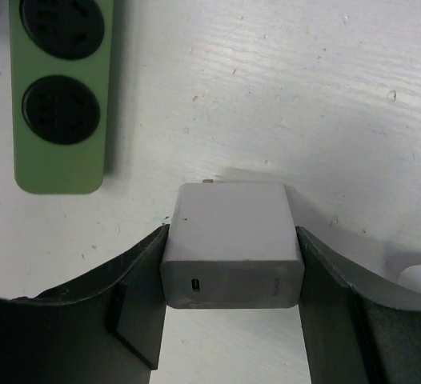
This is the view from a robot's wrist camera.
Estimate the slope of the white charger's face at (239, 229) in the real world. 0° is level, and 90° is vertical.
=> 70°
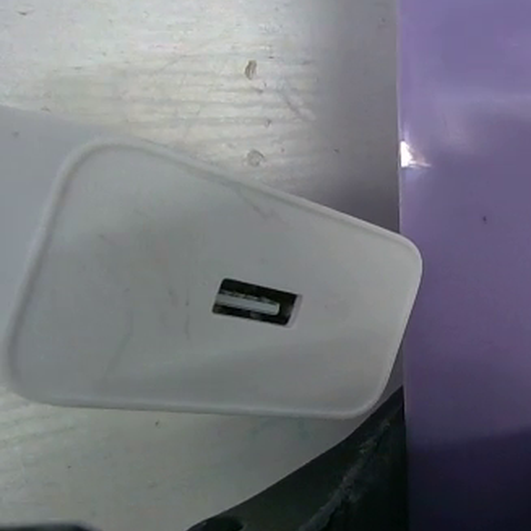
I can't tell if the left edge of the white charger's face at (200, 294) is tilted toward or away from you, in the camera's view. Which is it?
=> Toward
